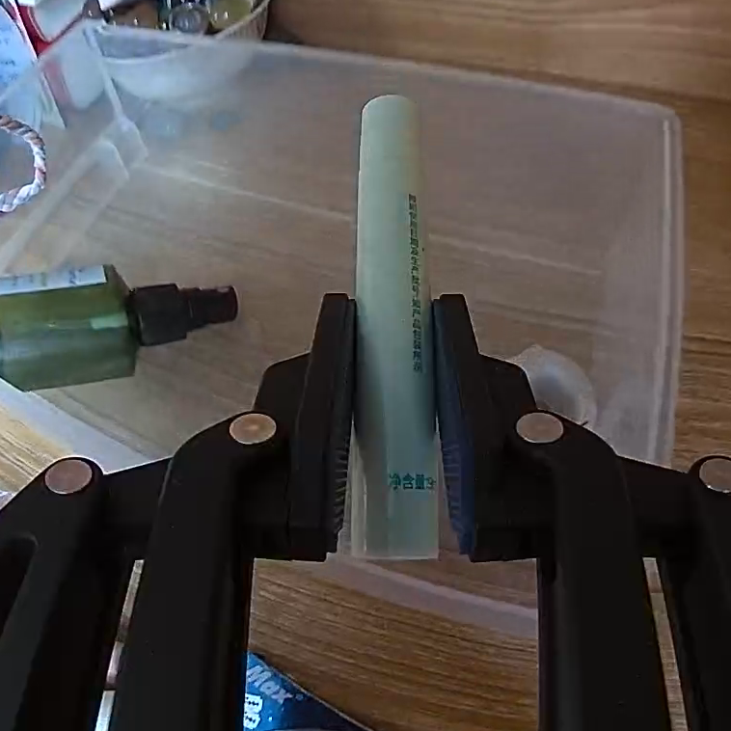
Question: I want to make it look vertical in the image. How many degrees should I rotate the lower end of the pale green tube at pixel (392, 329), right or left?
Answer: Turn it left by 2°

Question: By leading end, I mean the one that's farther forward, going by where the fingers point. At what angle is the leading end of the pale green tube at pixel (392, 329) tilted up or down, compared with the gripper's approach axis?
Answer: Up by 35°

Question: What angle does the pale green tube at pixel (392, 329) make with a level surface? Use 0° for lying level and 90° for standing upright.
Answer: 6°

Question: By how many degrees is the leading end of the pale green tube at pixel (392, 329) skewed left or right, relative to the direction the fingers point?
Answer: Left by 2°

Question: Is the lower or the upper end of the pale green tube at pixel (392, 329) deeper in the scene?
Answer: Upper

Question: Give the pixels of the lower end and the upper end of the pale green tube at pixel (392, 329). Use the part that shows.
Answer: (400, 560) and (384, 95)

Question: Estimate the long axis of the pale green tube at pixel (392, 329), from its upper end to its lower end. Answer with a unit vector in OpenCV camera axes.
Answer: [0.01, 0.93, -0.37]

